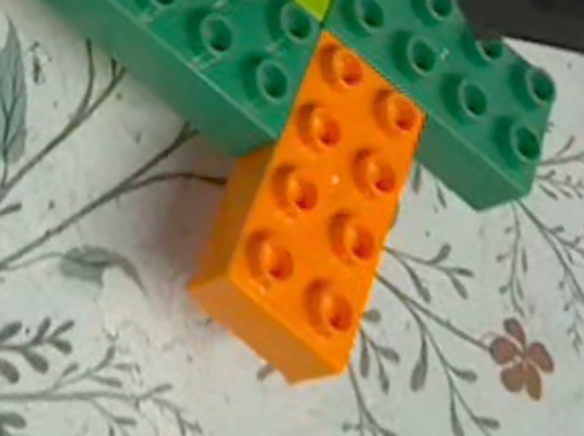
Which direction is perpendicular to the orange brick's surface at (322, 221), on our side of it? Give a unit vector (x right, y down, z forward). x=0.48, y=-0.16, z=-0.86
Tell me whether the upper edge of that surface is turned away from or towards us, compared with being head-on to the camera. away
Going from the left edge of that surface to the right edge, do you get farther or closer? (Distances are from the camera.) farther
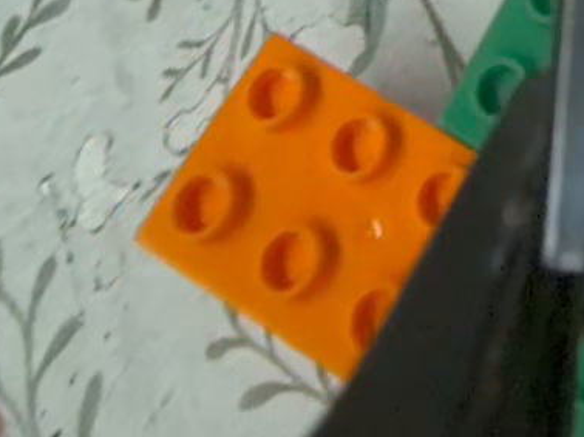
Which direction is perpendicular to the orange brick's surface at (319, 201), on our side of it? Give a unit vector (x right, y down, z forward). x=-0.21, y=-0.11, z=-0.97
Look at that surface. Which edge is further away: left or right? left
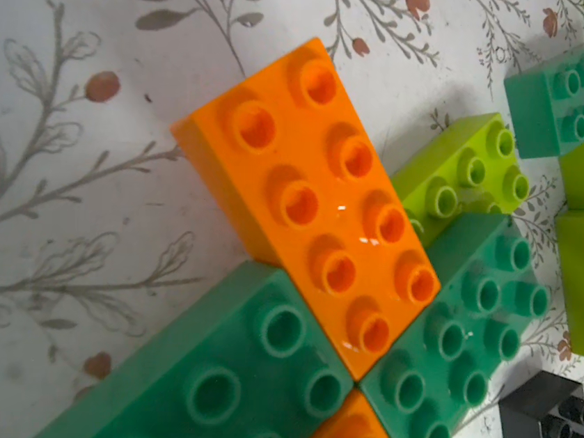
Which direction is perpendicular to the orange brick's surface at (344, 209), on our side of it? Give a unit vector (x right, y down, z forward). x=0.36, y=0.01, z=-0.93
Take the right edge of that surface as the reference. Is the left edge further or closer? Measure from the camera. closer
